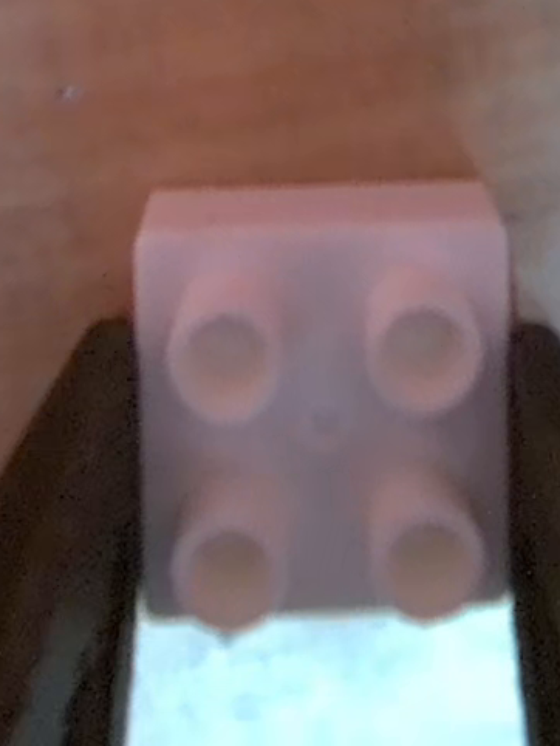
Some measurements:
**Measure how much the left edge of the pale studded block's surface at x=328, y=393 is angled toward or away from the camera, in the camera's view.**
Away by 4 degrees.

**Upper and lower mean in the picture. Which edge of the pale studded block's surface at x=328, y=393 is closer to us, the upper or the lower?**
Upper.

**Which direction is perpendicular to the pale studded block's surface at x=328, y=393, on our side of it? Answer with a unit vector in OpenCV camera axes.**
[-0.10, 0.41, -0.90]

